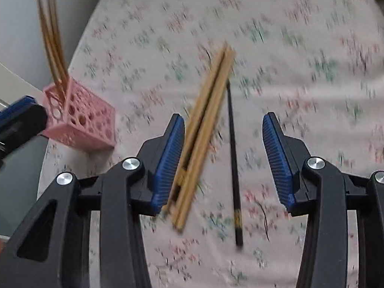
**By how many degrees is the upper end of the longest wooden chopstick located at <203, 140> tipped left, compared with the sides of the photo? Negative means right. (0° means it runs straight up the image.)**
-17

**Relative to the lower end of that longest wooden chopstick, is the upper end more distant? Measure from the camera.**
yes

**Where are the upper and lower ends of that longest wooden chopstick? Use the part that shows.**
<231, 48> and <175, 229>

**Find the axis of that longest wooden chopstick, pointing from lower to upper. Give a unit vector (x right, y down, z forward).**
[0.31, -0.95, 0.10]

